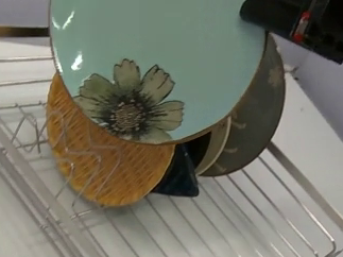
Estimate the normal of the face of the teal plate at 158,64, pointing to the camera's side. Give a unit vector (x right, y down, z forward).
[-0.23, -0.13, -0.97]
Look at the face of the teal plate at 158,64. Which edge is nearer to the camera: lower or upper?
The lower edge.
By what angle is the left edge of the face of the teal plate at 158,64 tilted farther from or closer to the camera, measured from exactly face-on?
Farther from the camera by 15°.
